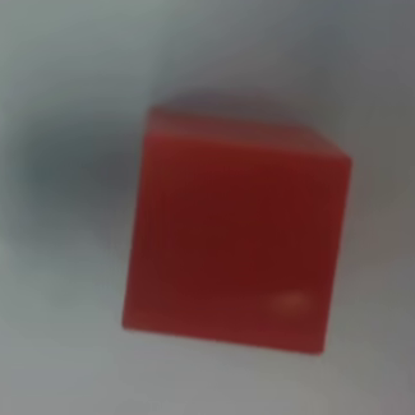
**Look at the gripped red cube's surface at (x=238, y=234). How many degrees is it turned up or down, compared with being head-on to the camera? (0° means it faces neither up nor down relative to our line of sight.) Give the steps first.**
Normal (right, down, forward): x=0.04, y=0.13, z=-0.99
Result: Down by 9°.

